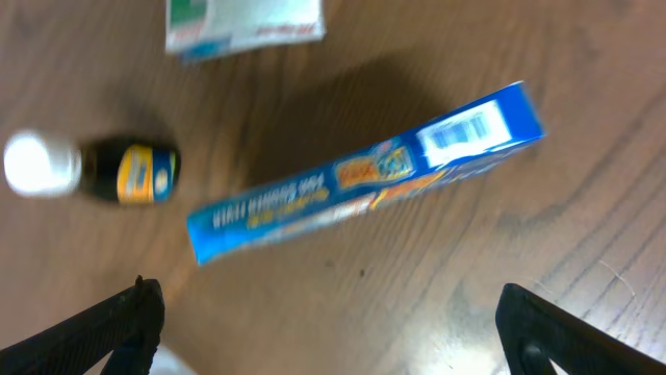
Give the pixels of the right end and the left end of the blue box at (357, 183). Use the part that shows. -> (537, 118) and (190, 242)
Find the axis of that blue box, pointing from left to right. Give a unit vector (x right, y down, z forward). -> x=0.94, y=-0.34, z=-0.11
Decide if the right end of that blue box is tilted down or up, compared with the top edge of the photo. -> Up.
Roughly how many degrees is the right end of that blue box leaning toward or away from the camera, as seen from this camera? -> Toward the camera by 3°.
